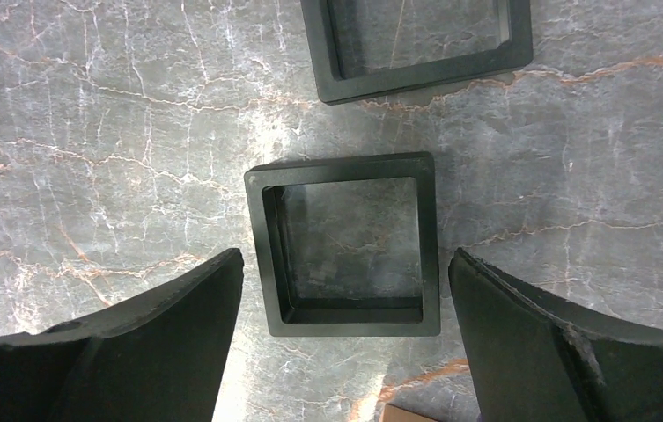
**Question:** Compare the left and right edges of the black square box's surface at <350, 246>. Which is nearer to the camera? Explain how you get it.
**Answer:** Normal (right, down, forward): x=-0.23, y=0.25, z=-0.94
Result: Right.

